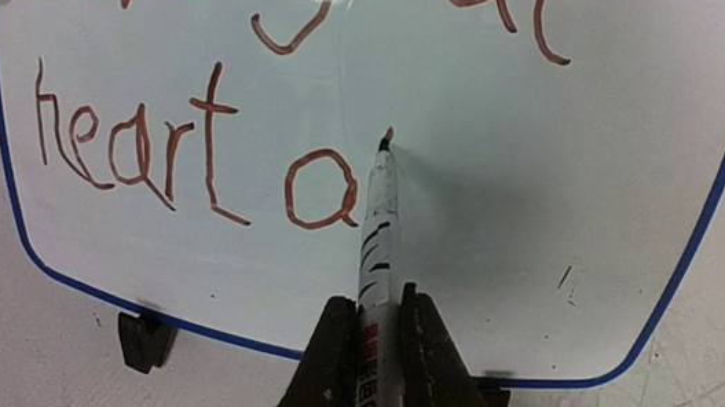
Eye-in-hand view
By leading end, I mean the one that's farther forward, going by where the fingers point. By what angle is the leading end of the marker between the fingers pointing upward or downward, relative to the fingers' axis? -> 4° down
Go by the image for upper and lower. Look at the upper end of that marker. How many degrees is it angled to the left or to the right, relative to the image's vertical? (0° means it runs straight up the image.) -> 1° right
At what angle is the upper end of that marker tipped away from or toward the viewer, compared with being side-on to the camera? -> 50° away
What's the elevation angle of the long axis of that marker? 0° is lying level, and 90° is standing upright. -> 25°
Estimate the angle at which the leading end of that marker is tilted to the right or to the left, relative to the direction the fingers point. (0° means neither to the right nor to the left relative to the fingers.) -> 1° right
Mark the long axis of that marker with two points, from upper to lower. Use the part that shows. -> (x=383, y=128) and (x=376, y=406)
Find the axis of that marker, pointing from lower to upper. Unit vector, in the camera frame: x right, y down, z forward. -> [0.05, -0.60, 0.80]
